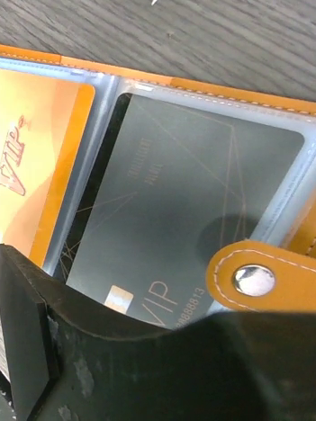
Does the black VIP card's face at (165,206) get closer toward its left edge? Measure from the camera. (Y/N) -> N
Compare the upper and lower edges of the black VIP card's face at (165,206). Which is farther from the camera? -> The lower edge
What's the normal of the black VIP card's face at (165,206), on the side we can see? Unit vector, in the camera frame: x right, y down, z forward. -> [-0.16, 0.18, -0.97]
